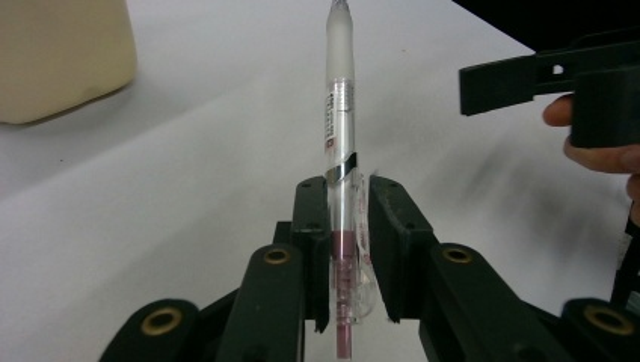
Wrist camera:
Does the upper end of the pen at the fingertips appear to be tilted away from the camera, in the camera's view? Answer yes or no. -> Yes.
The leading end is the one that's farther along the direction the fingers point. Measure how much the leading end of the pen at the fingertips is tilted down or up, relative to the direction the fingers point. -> 51° up.
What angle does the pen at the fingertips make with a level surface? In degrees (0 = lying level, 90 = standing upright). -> 13°.
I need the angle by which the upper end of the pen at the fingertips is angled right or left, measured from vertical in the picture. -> 1° left.
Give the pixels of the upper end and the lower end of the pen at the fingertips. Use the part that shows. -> (339,0) and (346,359)
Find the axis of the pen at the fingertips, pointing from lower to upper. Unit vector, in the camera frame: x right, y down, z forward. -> (0.01, -0.93, 0.36)
